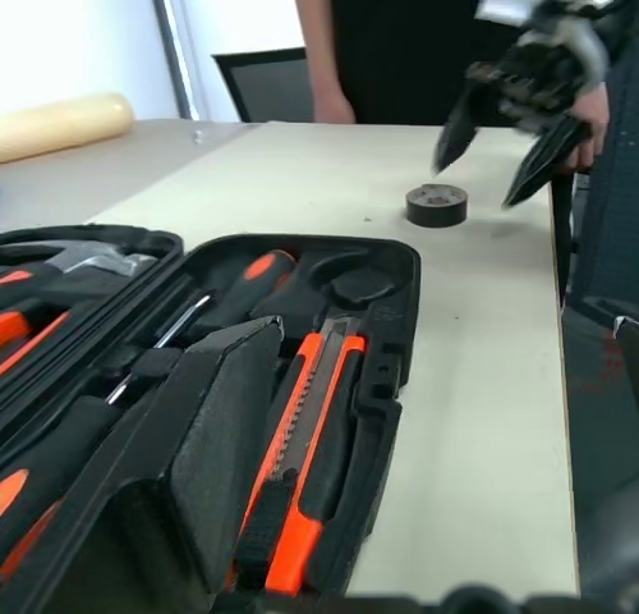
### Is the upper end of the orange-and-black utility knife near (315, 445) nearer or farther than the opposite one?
farther

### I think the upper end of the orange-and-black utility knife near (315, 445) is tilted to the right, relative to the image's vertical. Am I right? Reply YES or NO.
YES

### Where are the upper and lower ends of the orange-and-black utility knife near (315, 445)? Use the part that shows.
(336, 314) and (290, 594)

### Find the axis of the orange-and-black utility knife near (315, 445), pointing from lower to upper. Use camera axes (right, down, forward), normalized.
[0.12, -0.54, 0.83]

